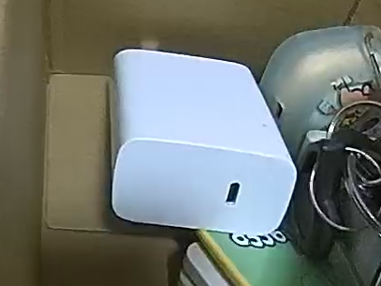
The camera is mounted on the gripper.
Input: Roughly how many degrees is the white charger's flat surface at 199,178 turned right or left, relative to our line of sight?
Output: 6° right.
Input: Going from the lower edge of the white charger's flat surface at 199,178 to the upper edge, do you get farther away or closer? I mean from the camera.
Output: Closer.
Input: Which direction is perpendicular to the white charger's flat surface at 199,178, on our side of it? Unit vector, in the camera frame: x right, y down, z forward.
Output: (0.08, 0.51, -0.85)
